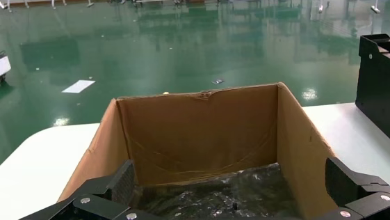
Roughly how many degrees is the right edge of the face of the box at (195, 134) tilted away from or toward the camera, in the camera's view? 0°
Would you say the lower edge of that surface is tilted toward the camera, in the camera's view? no
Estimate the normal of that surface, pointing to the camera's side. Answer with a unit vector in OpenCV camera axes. (0.00, 0.48, -0.87)
